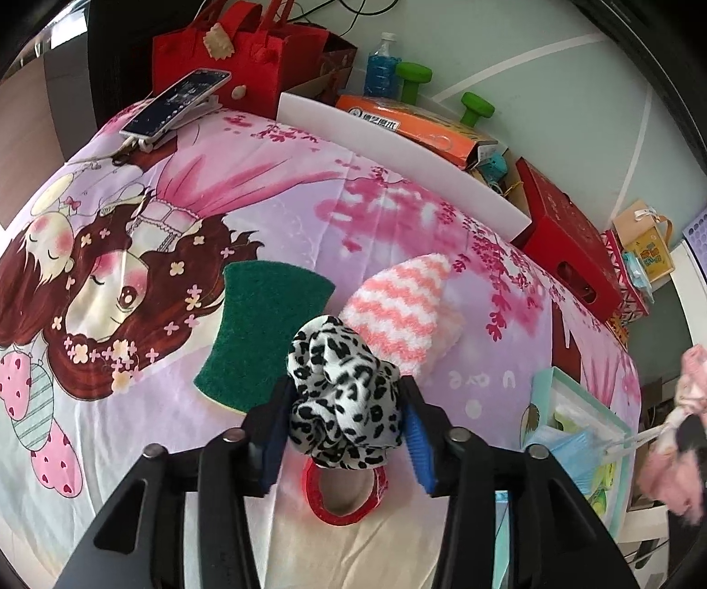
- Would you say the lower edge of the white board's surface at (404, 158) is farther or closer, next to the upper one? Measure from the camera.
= farther
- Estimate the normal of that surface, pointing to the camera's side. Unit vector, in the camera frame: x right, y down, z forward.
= (-0.25, 0.64, -0.73)
